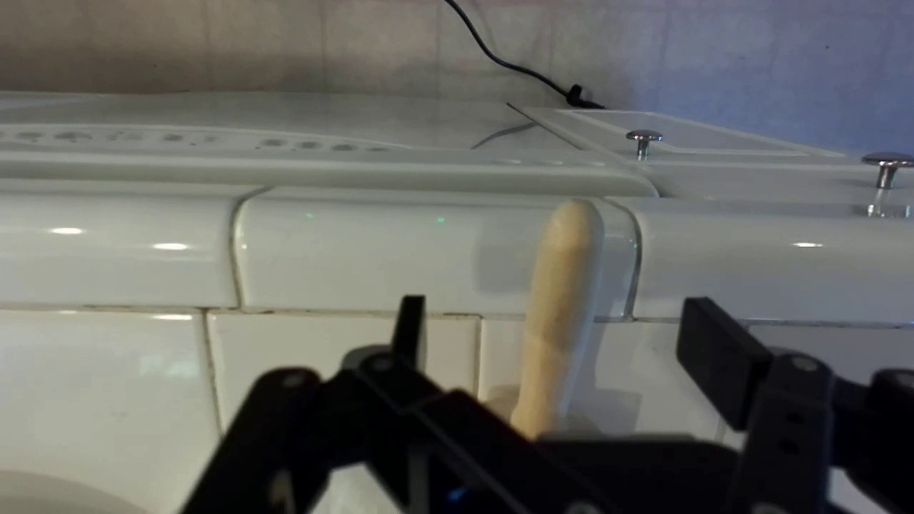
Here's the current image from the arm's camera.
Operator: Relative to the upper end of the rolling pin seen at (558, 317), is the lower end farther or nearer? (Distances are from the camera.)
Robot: farther
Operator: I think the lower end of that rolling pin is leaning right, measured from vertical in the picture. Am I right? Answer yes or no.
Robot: no
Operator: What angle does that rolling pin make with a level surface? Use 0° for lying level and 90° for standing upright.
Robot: 1°
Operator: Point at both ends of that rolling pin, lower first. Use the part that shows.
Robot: (537, 440) and (578, 199)
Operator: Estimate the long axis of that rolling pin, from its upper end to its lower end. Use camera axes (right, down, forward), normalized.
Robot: x=-0.10, y=0.95, z=0.30
